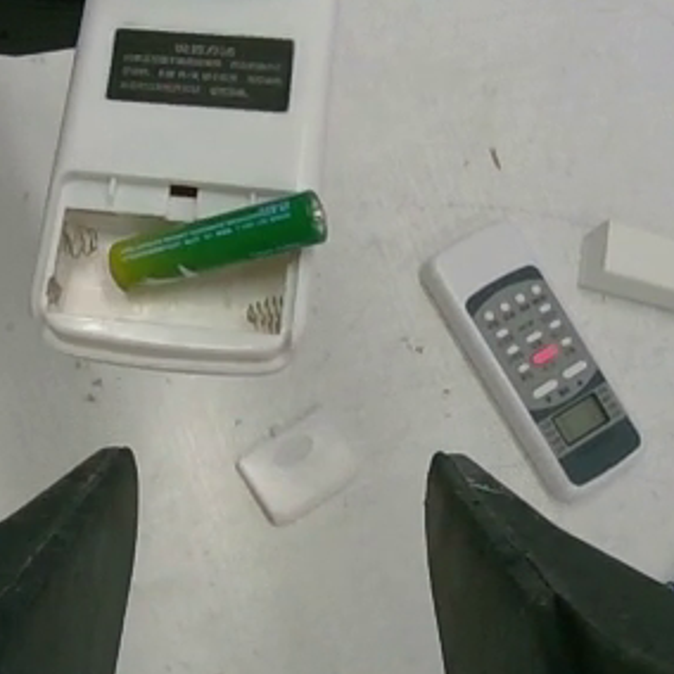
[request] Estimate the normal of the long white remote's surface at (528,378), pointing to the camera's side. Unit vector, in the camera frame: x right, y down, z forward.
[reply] x=0.25, y=-0.26, z=-0.93
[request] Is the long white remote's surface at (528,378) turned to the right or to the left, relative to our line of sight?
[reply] right
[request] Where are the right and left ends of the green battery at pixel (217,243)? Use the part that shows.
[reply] (325,217) and (109,269)
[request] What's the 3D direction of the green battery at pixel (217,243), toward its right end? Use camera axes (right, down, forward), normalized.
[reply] x=0.97, y=-0.21, z=-0.15
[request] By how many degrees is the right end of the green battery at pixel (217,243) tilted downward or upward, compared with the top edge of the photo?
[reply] up by 13 degrees
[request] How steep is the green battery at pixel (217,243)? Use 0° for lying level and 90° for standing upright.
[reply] 26 degrees
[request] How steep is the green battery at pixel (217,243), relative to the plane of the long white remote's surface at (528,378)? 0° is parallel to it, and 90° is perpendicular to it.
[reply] 25 degrees
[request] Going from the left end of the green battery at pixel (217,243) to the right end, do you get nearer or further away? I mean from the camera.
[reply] nearer
